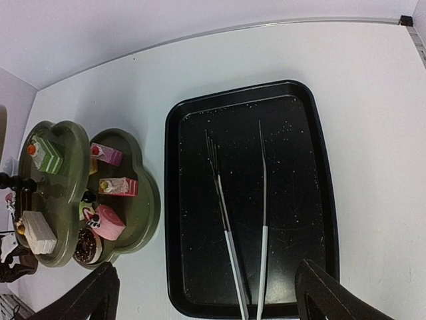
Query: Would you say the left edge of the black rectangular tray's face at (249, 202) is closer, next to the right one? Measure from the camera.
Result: no
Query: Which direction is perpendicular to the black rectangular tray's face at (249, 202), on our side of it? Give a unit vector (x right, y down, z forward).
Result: [-0.31, -0.26, -0.92]
